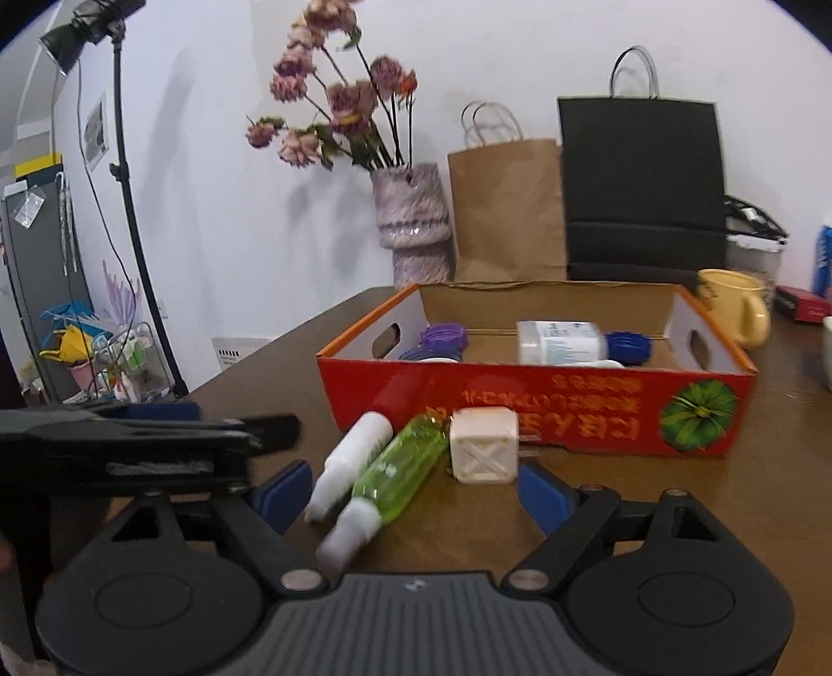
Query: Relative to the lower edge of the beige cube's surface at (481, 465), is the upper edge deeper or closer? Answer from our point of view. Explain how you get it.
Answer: Normal (right, down, forward): [-0.22, 0.31, -0.92]
Result: closer
